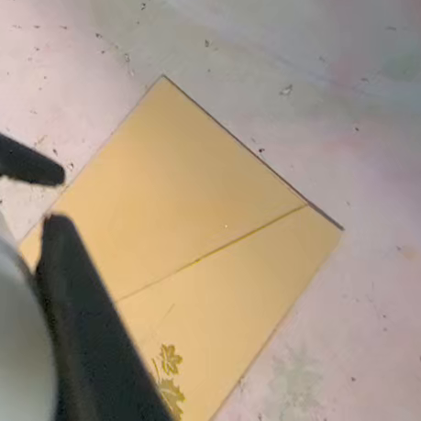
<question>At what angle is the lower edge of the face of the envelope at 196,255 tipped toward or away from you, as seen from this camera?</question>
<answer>6° toward</answer>
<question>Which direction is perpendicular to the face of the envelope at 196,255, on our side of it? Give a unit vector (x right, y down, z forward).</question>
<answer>[0.11, -0.15, -0.98]</answer>
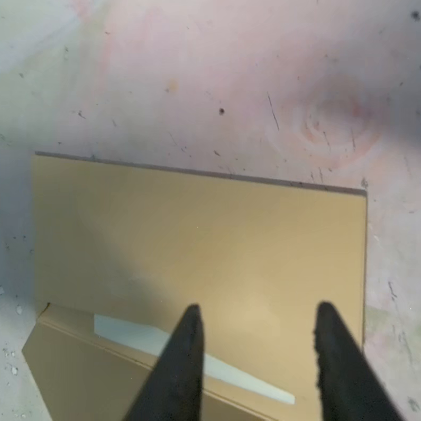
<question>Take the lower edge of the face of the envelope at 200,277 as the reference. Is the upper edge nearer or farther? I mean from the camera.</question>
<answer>nearer</answer>
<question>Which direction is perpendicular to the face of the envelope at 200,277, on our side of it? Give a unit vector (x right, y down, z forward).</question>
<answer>[-0.52, 0.26, -0.81]</answer>
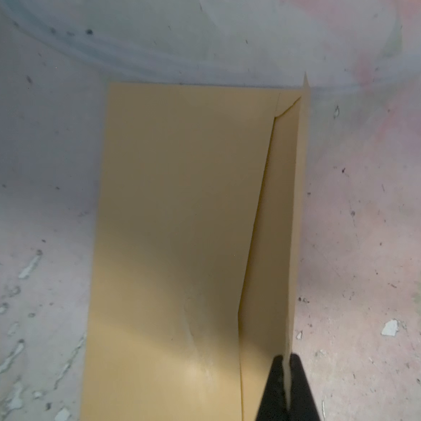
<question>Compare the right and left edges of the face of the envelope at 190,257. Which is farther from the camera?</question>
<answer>left</answer>
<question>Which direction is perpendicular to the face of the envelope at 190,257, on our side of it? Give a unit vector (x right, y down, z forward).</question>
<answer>[-0.18, -0.10, -0.98]</answer>
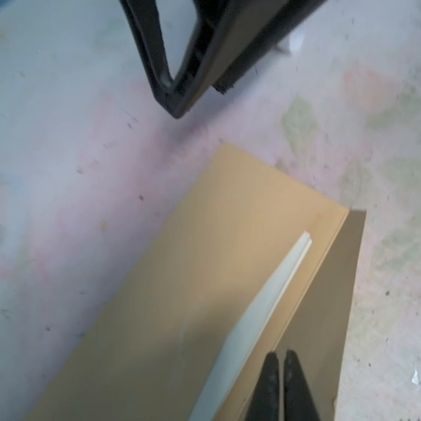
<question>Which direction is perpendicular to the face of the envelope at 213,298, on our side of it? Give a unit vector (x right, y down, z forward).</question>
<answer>[-0.34, -0.35, -0.87]</answer>
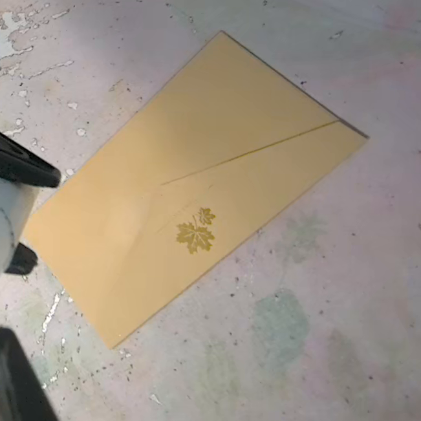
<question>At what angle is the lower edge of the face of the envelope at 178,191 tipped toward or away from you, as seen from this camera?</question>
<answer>2° toward</answer>
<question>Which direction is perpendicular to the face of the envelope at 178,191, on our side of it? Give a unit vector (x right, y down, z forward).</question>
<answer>[0.02, 0.00, -1.00]</answer>
